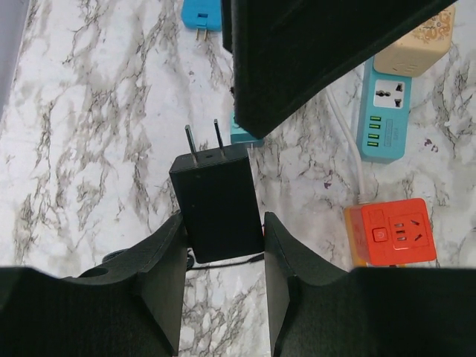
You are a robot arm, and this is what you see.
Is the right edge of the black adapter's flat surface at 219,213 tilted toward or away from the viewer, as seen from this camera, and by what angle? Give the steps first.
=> Normal (right, down, forward): x=0.00, y=0.33, z=-0.94
Result: 4° toward
